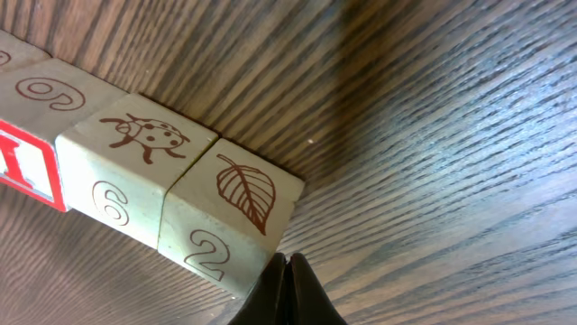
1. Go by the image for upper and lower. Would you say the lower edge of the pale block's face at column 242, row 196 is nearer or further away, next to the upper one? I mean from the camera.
Nearer
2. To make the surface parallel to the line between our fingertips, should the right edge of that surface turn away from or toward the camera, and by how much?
Turn it 20 deg toward the camera
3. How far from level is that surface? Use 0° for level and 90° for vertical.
84 deg
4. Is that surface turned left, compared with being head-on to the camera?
No
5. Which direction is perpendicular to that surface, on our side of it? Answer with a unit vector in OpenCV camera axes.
x=0.34, y=-0.62, z=-0.70
